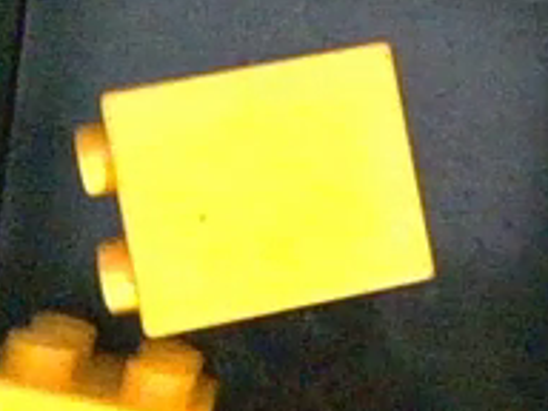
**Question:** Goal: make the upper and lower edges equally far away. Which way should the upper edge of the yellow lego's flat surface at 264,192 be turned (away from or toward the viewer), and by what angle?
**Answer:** Turn it 3 degrees away from the viewer.

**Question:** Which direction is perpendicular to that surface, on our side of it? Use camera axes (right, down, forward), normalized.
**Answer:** (0.01, 0.06, -1.00)

